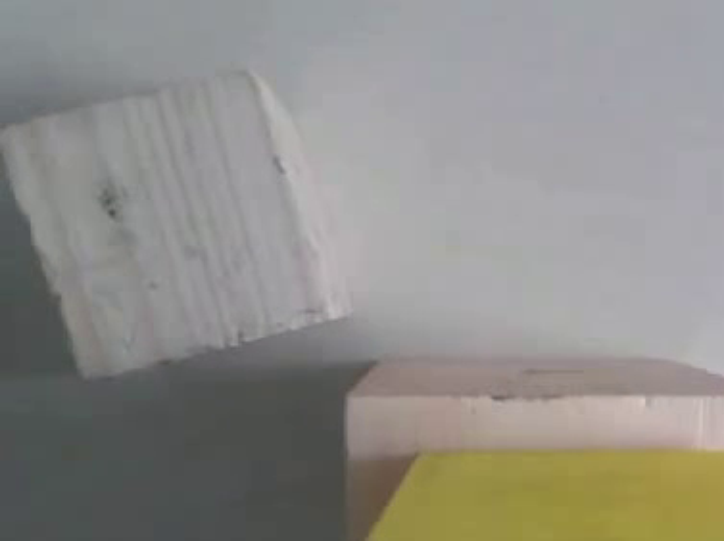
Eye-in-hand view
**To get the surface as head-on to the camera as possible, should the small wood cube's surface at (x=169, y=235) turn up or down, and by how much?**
Turn it 2 deg down.

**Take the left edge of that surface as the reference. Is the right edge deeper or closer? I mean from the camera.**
Closer.

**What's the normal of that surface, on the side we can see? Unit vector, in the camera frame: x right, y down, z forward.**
(-0.10, -0.02, -1.00)

